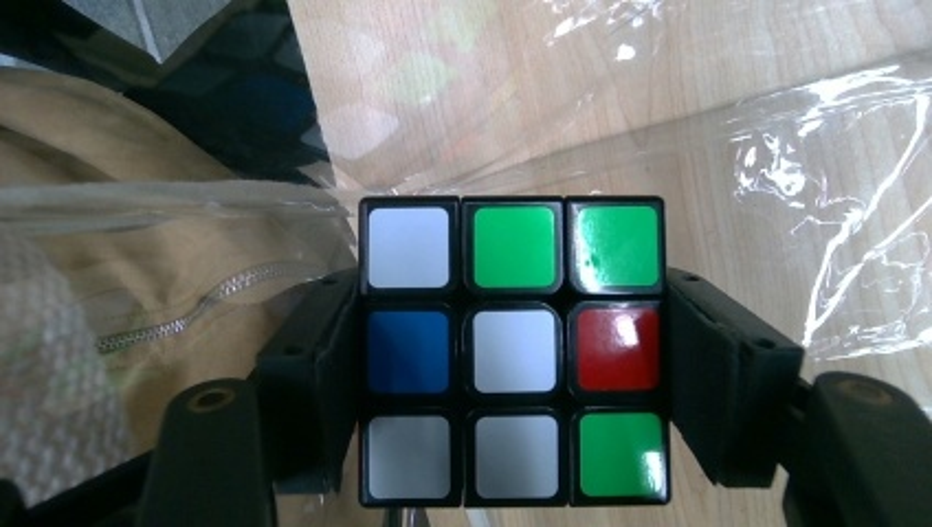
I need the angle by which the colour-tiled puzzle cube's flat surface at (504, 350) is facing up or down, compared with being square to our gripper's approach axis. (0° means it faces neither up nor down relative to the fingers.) Up by 23 deg
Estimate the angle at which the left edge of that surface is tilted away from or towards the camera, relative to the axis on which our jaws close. Away by 1 deg
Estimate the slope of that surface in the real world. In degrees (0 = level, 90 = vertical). 16 deg
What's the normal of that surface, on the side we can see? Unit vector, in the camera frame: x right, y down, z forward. [-0.01, -0.09, -1.00]
